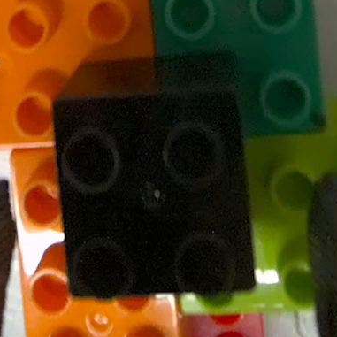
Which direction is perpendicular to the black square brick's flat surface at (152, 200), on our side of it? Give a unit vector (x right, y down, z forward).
(-0.06, 0.39, -0.92)
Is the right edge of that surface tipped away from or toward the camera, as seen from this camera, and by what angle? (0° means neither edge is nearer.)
5 degrees toward the camera.
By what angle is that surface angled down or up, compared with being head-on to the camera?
25 degrees down.
